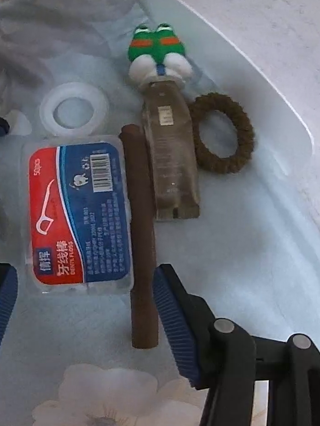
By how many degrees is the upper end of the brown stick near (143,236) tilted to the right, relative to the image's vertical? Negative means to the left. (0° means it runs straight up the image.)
-1
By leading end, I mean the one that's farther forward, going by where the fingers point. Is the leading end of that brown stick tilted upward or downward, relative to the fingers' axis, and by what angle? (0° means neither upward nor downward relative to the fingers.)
Up by 66 degrees.
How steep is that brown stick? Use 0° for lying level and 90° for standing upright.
5 degrees.
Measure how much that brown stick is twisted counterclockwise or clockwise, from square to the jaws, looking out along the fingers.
CCW by 1 degree.
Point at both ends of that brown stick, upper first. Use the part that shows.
(137,123) and (142,349)
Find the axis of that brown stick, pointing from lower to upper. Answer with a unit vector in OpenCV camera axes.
[-0.05, -0.99, 0.09]
